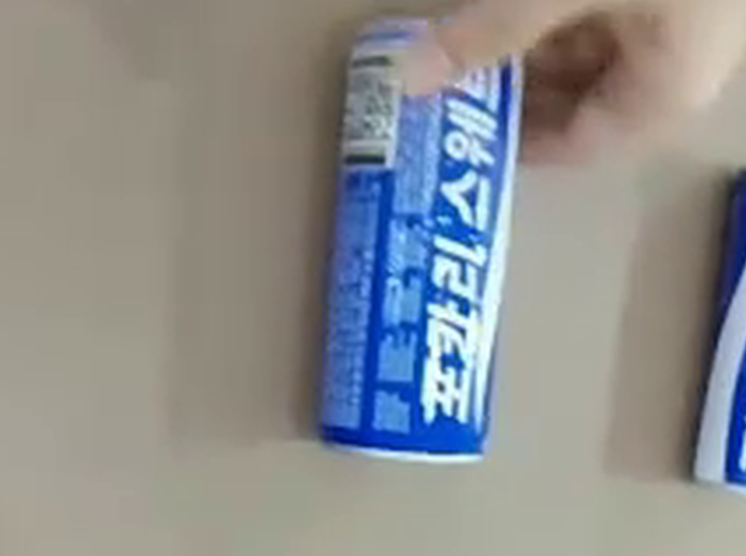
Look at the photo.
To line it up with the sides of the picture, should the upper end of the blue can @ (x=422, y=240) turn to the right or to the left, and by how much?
turn it to the left by 6°
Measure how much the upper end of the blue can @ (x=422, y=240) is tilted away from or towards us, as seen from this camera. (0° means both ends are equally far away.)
away from us by 6°
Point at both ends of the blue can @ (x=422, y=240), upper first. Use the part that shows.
(x=444, y=24) and (x=399, y=457)
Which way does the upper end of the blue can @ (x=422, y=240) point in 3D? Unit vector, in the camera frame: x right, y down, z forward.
(0.10, -0.99, 0.07)
